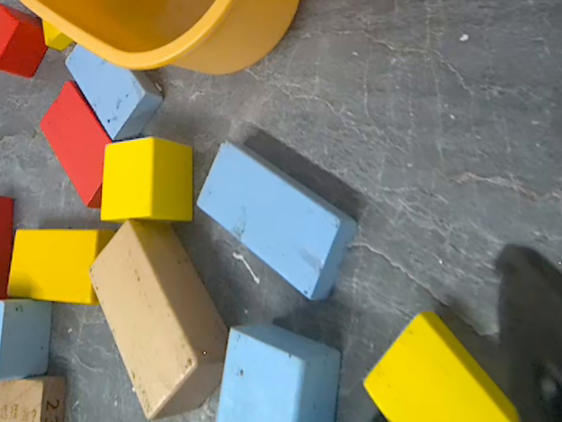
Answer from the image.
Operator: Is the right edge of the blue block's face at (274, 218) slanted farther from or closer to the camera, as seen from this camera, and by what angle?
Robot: Closer to the camera by 30°
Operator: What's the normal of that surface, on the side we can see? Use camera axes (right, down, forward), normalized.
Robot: x=-0.49, y=-0.05, z=-0.87
